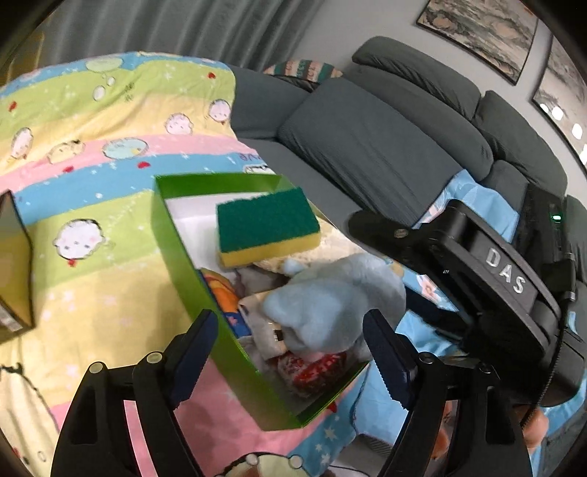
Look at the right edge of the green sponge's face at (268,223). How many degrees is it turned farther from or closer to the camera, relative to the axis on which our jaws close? closer by 1 deg
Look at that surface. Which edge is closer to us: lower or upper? lower
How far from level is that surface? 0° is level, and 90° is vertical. 28 deg
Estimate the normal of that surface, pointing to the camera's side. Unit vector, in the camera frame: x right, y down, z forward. (0.01, -0.56, -0.83)
